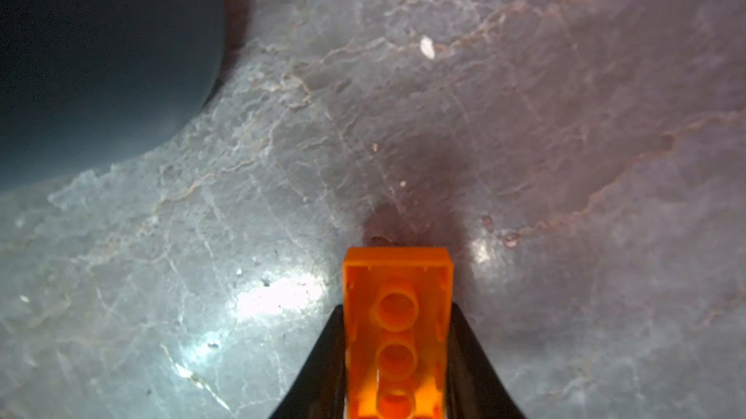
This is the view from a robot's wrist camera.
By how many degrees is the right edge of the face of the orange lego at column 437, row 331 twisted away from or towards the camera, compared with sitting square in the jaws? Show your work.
Normal (right, down, forward): x=-0.05, y=0.25, z=-0.97
Line between the fingertips: x=1.00, y=0.01, z=-0.07
Result: 1° away

